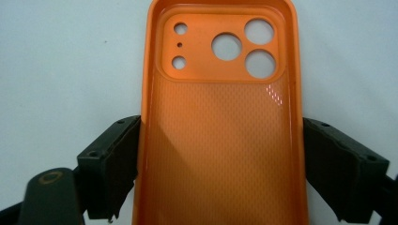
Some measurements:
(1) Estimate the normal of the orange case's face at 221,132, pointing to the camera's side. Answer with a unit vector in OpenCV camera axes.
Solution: (-0.02, -0.21, -0.98)
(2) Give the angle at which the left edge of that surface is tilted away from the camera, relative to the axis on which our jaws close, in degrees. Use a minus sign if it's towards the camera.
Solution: 1
